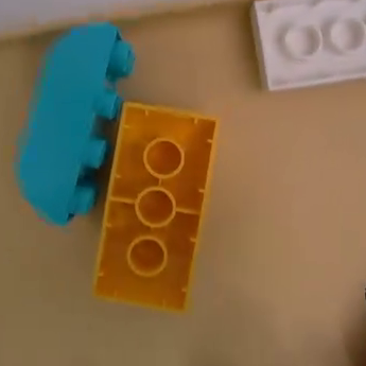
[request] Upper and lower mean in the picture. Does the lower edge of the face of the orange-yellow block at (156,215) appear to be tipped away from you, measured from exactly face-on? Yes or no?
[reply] Yes
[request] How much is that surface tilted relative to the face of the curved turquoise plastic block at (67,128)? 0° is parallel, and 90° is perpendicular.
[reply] 1°
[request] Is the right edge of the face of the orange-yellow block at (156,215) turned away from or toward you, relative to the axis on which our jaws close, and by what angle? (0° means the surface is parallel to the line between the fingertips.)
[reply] 1° toward me
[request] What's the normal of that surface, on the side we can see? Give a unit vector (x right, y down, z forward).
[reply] [0.02, 0.09, -1.00]
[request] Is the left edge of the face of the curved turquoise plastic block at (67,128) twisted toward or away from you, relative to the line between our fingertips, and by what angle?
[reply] 0°
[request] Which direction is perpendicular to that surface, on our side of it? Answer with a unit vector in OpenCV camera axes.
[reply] [0.04, 0.10, -0.99]
